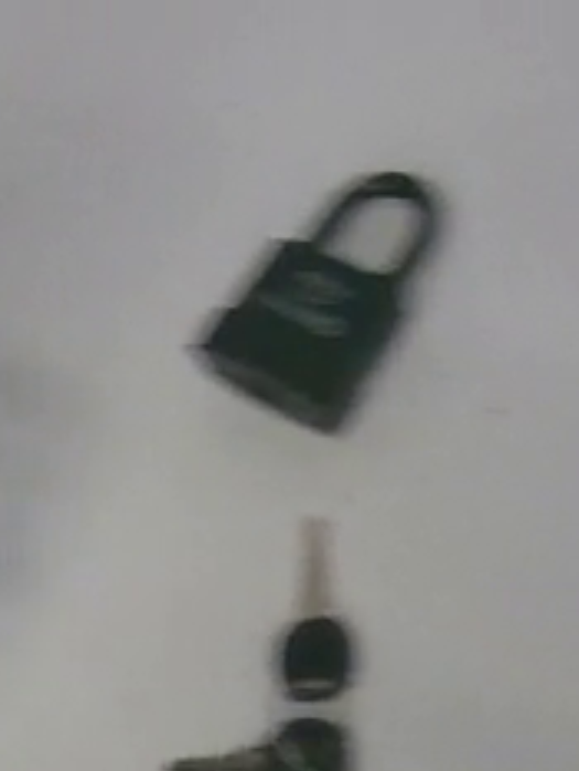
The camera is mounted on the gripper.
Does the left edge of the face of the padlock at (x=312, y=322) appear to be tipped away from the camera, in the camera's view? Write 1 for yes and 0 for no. 1
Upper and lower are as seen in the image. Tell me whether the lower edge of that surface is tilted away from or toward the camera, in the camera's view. toward
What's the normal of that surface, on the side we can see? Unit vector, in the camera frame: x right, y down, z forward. [-0.33, -0.46, -0.83]
